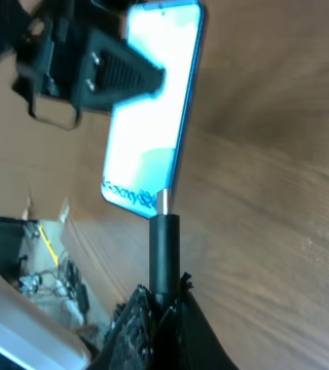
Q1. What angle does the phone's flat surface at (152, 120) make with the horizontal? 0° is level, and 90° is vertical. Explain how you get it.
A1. Normal (right, down, forward): x=-0.67, y=-0.01, z=-0.74
Up: x=-0.78, y=-0.16, z=-0.60
Result: 13 degrees

